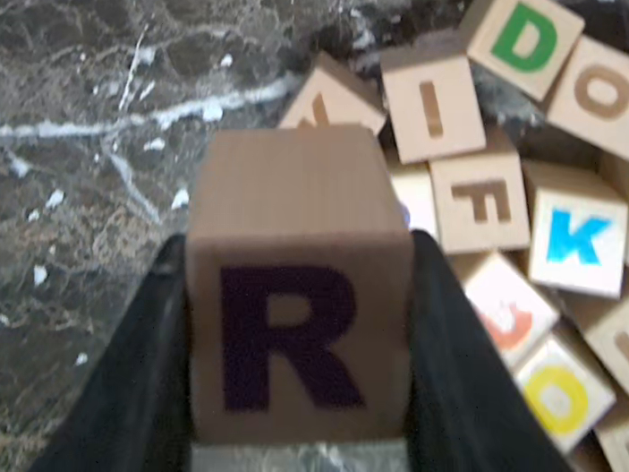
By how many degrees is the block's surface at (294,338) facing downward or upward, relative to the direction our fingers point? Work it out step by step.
Normal (right, down, forward): (0.07, 0.51, -0.86)
Fingers: (-0.03, -0.80, 0.60)
Result: Up by 22 degrees

